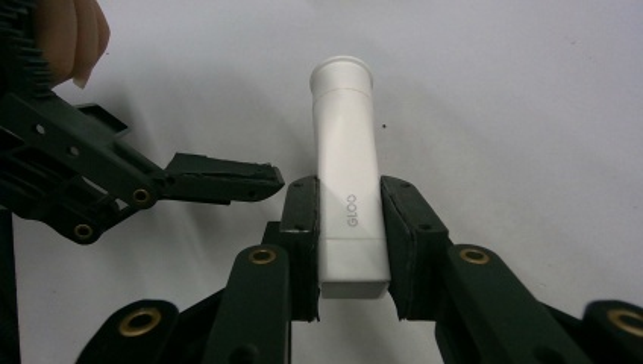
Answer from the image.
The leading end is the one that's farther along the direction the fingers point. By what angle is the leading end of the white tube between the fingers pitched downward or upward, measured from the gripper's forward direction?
41 degrees up
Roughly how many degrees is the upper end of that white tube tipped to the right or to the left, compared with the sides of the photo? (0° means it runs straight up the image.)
3 degrees left
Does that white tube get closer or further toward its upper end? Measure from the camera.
further
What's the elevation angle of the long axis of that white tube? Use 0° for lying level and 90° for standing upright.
1 degree
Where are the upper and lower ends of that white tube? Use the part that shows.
[340, 56] and [354, 298]
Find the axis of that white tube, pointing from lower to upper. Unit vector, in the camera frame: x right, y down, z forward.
[-0.01, -0.85, 0.52]
